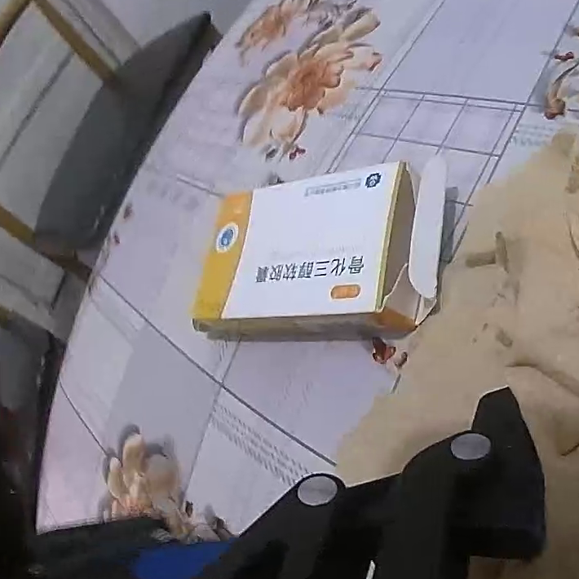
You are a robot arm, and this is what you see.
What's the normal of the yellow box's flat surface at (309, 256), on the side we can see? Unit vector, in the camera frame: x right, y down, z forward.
[-0.63, -0.36, -0.69]
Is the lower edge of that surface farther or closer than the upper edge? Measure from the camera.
Closer
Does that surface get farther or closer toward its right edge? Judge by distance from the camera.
Closer
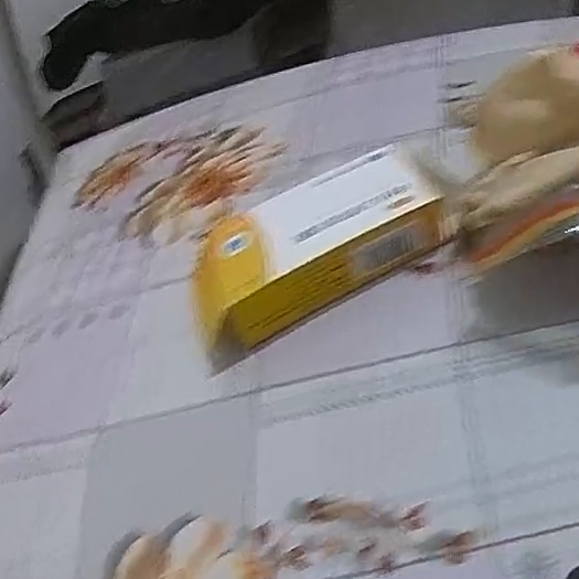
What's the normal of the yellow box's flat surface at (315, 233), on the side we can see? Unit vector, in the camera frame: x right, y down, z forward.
[-0.36, -0.71, -0.61]
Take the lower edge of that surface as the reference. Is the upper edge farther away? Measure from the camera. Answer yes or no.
Yes
